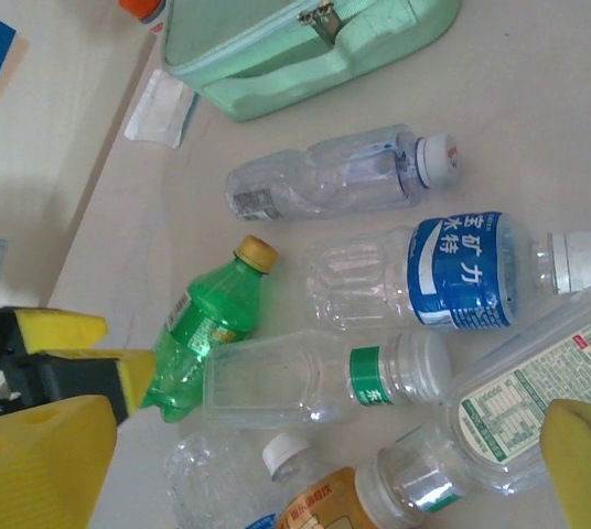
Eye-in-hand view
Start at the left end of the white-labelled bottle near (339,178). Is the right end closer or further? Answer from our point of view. closer
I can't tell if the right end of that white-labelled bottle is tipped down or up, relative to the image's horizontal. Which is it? up
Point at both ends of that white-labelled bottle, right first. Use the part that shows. (457,157) and (226,199)
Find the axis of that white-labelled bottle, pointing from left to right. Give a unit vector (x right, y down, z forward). (0.84, -0.06, -0.54)
